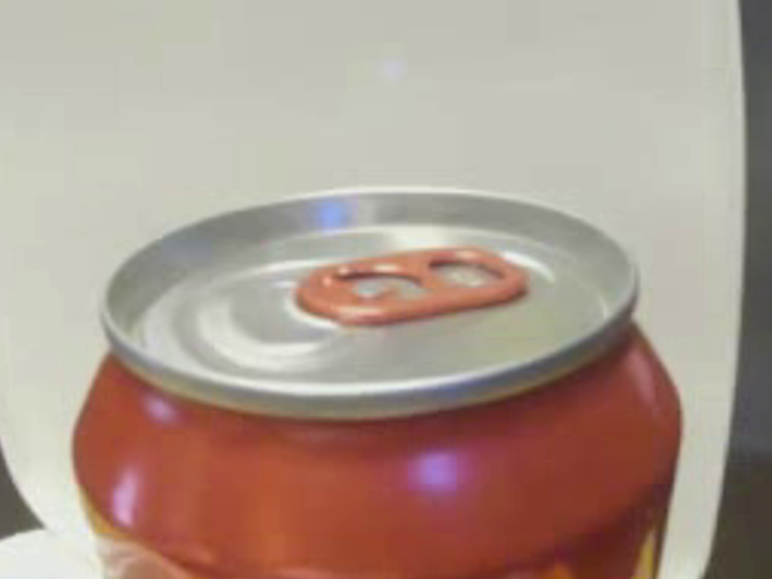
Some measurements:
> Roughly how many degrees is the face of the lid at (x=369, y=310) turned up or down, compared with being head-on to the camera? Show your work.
Normal (right, down, forward): (-0.06, -0.87, -0.48)
Result: up by 60 degrees
